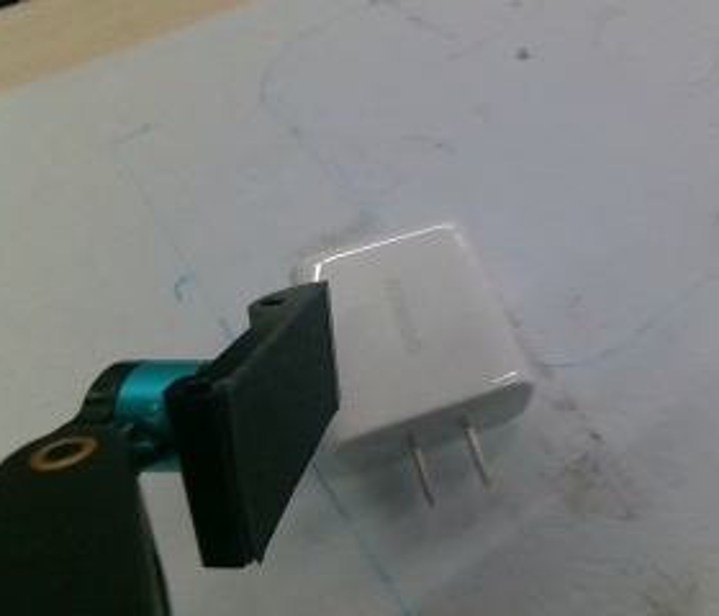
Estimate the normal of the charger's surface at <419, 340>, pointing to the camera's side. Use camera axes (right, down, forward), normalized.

(-0.19, -0.48, -0.86)

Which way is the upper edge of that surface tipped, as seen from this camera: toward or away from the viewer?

Away.

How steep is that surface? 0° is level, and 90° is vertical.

1°.

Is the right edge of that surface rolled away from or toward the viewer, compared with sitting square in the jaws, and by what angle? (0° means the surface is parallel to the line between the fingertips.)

Away by 1°.

